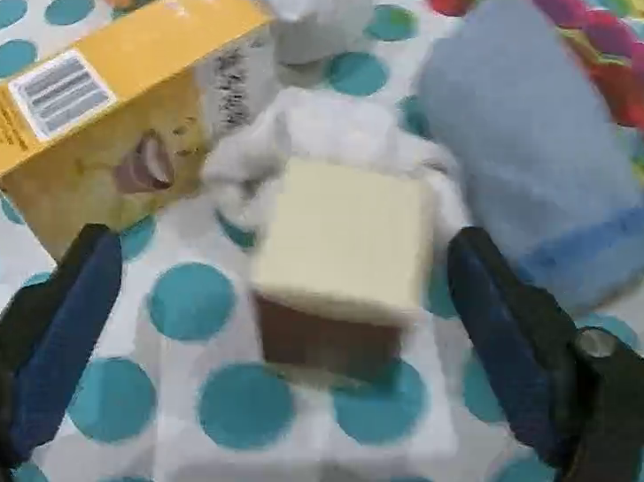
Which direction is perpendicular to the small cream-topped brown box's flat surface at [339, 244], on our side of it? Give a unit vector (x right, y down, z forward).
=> (0.06, -0.48, -0.88)
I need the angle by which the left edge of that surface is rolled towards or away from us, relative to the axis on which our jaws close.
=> 1° away.
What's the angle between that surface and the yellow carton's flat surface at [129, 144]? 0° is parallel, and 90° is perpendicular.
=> 87°.
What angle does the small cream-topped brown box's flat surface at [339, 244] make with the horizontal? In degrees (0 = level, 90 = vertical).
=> 1°.
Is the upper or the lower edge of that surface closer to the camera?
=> Lower.
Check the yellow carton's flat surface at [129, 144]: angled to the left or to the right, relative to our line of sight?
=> Right.
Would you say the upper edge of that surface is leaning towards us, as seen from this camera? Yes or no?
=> Yes.
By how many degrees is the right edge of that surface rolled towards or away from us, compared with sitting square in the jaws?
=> 39° away.
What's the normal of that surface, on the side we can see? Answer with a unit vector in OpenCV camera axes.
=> (0.67, 0.65, -0.36)
